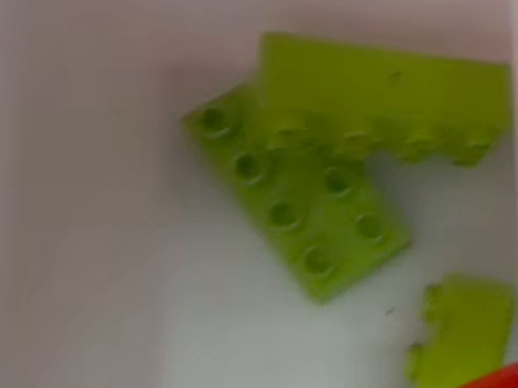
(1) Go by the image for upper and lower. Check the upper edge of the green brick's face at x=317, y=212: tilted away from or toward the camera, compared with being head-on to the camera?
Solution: Away.
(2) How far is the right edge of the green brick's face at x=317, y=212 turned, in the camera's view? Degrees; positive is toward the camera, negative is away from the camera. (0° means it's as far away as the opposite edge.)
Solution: 12
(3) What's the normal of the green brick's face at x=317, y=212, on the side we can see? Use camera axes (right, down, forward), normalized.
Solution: [-0.25, -0.21, -0.94]
